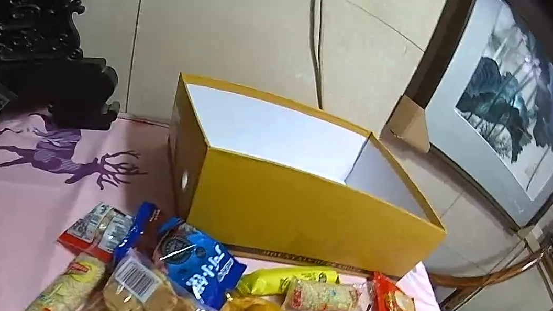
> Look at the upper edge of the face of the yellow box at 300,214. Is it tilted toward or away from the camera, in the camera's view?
Toward the camera.
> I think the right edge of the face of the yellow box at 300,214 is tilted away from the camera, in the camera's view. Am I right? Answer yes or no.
Yes.
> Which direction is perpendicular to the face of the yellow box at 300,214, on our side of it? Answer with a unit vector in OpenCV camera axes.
(0.25, 0.53, -0.81)
